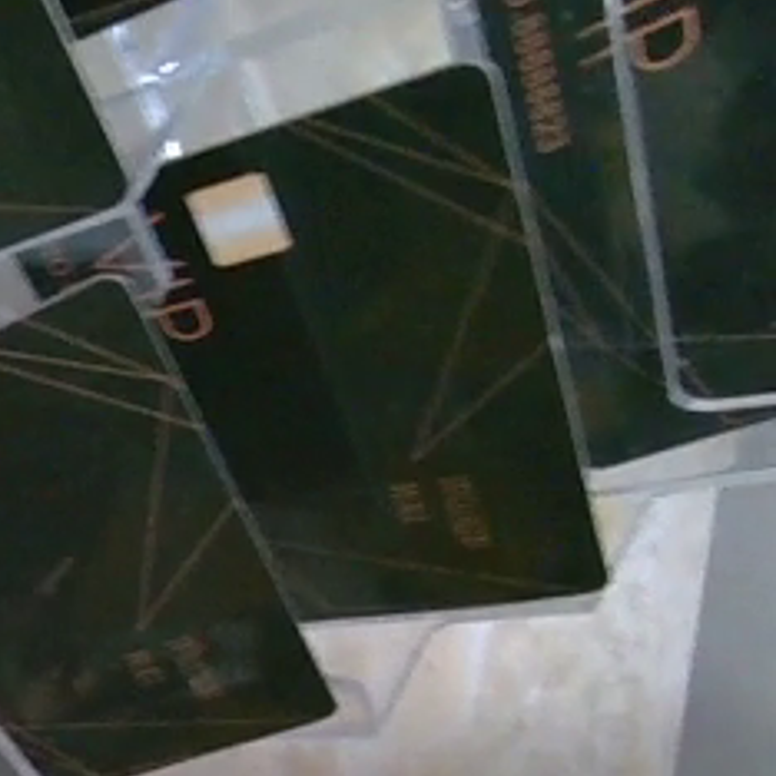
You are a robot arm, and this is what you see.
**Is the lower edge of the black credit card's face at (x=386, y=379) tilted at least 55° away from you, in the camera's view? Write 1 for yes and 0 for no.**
0

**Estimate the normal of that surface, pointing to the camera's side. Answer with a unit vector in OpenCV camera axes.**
x=-0.07, y=0.67, z=-0.74

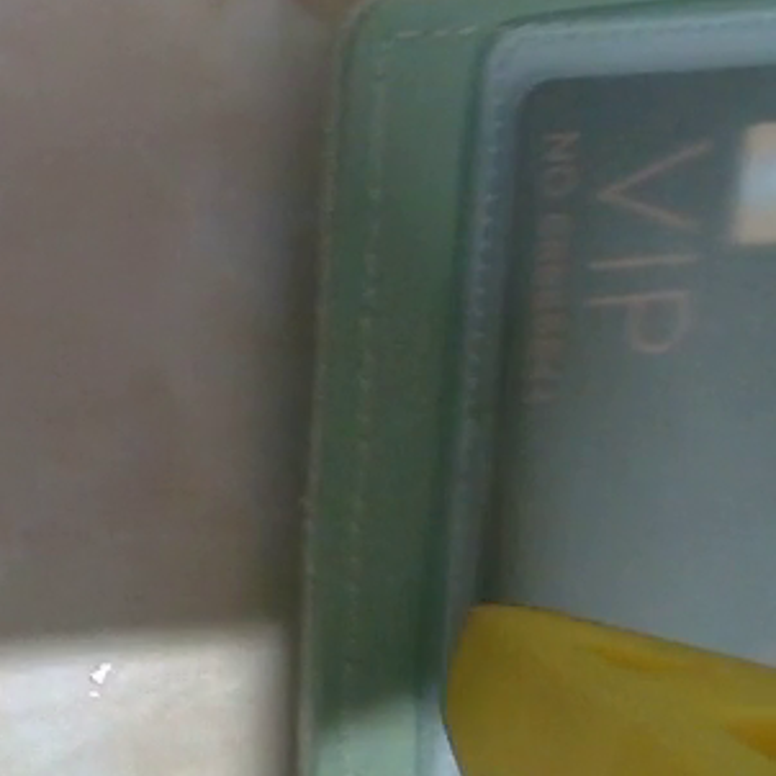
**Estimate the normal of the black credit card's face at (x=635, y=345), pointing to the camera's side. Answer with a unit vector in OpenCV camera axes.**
x=0.46, y=0.33, z=-0.82

